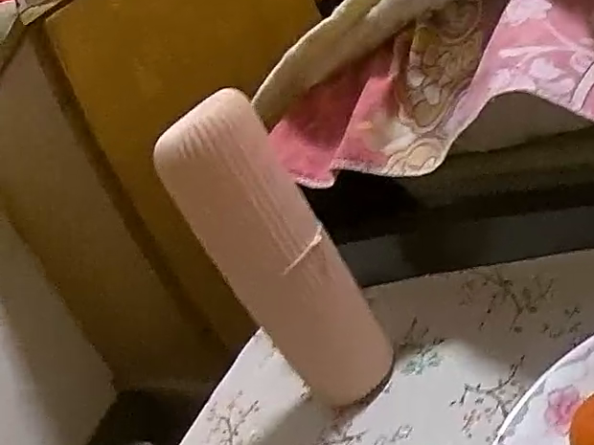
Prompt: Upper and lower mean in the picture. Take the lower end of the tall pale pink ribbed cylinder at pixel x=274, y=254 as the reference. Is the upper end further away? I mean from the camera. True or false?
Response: False

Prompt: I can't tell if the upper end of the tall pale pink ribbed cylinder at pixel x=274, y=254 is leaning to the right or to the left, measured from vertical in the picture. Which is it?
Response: Left

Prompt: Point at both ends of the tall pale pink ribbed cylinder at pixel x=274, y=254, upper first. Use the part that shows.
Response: x=187, y=112 and x=372, y=390

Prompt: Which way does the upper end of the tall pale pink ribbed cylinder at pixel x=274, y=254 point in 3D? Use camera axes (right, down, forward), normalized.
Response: (-0.55, -0.78, -0.30)

